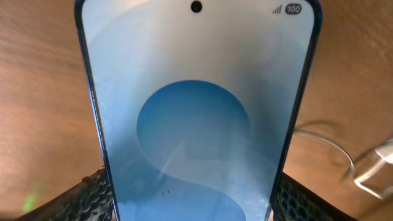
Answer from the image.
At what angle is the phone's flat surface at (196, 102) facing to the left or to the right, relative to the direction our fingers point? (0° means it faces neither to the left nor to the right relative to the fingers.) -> Left by 2 deg.
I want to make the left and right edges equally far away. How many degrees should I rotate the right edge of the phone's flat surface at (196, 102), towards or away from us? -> Turn it away from us by 2 deg.
